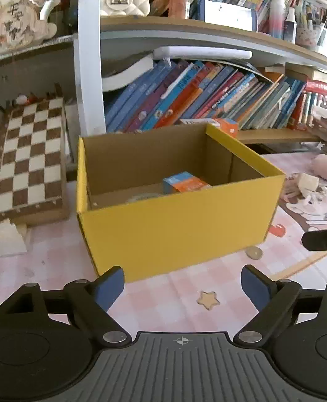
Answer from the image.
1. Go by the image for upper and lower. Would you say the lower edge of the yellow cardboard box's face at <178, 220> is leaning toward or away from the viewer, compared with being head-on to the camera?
Away from the viewer
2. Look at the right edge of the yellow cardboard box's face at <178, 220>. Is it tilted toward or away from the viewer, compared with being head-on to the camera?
Away from the viewer
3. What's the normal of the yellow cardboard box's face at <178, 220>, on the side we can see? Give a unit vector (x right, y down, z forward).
x=0.31, y=0.56, z=-0.77
